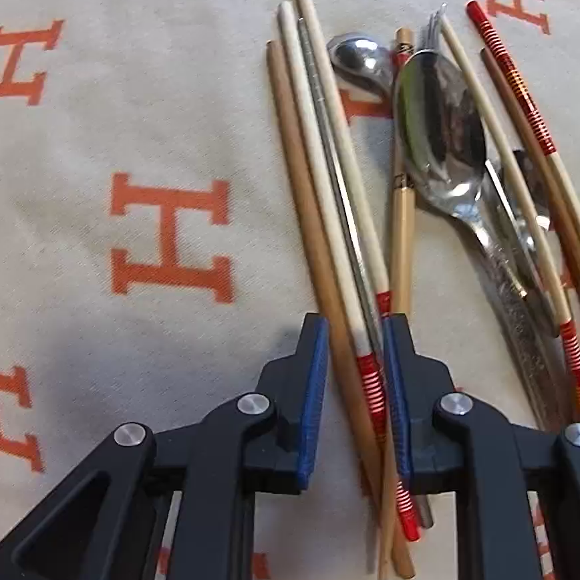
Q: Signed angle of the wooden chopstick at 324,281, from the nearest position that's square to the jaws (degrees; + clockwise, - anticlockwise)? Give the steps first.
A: Ends: upper 272,41; lower 386,515
Axis, lower to upper (right, down, forward): (-0.22, -0.97, 0.01)
Fingers: (0.14, -0.44, 0.89)
Result: -15
